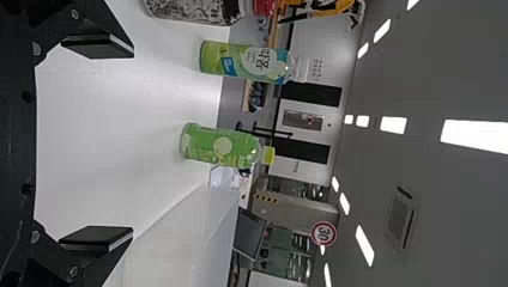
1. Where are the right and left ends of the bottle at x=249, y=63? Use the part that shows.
x=297, y=70 and x=199, y=56
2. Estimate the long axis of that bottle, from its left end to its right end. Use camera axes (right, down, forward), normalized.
x=0.98, y=0.17, z=-0.10
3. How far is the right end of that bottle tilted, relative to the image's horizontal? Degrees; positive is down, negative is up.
8
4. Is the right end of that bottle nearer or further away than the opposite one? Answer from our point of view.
Nearer
